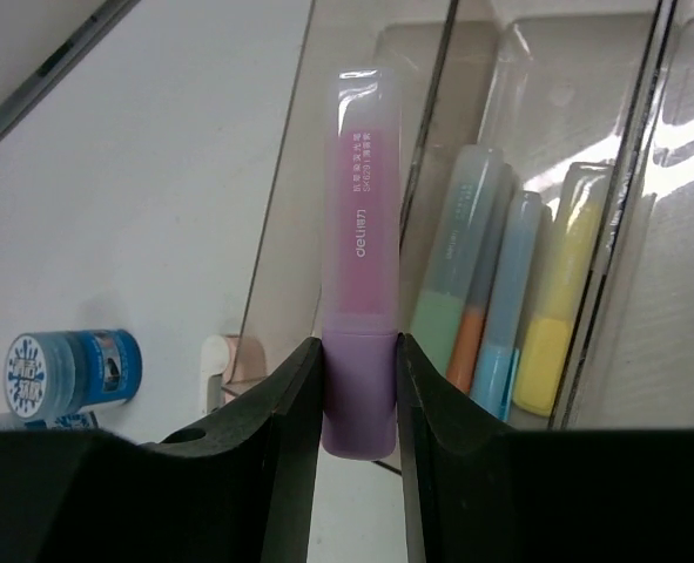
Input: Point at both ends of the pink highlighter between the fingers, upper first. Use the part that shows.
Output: (368, 68) and (354, 459)
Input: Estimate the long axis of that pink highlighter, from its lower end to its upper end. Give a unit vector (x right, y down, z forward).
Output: x=0.04, y=-1.00, z=-0.01
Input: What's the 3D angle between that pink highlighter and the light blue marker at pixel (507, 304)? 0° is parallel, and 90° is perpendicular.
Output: 8 degrees
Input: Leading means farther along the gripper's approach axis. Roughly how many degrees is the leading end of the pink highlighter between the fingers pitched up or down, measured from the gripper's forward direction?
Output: up by 41 degrees
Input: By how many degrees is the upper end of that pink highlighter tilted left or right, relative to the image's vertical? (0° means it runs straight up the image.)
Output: right by 2 degrees
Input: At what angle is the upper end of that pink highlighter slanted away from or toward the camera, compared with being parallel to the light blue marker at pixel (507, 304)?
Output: away by 2 degrees
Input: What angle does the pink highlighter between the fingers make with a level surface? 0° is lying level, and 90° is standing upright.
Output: 3 degrees
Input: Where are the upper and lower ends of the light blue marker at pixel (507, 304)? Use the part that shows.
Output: (528, 191) and (485, 416)
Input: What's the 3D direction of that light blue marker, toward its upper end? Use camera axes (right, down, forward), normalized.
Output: x=0.17, y=-0.98, z=-0.05
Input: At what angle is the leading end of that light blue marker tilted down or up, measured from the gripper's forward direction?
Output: up by 42 degrees
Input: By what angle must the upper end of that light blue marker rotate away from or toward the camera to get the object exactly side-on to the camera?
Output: turn it away from the camera by 2 degrees
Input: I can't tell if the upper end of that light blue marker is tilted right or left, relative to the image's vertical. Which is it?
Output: right
